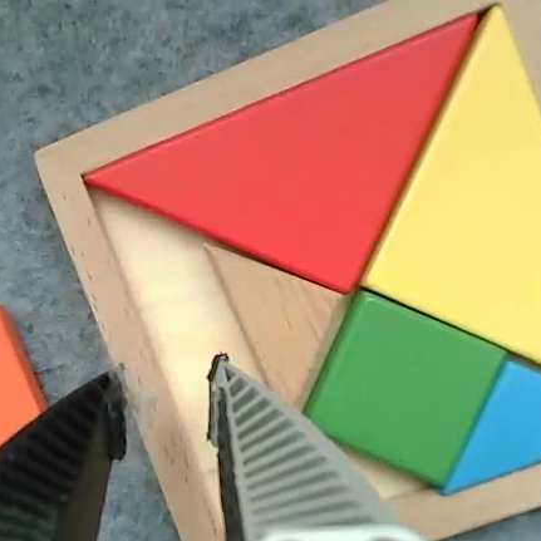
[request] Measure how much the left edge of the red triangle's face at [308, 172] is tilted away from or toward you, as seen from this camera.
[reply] 10 degrees toward me
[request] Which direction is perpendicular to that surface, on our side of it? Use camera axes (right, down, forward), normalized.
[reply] x=0.11, y=-0.01, z=-0.99
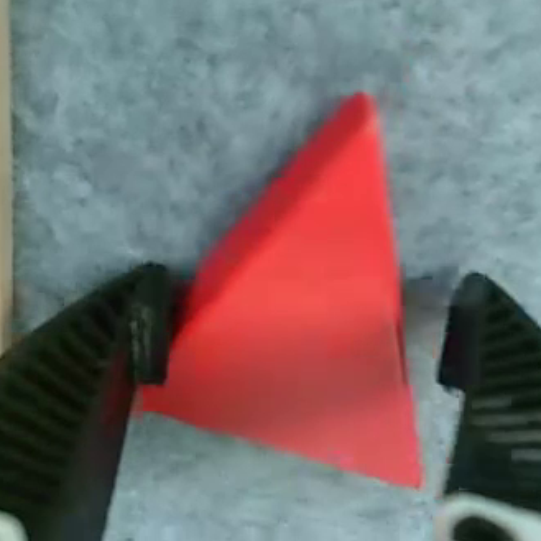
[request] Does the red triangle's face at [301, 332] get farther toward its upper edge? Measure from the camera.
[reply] No
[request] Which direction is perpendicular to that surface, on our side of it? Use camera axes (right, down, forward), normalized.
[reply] x=0.08, y=0.73, z=-0.68
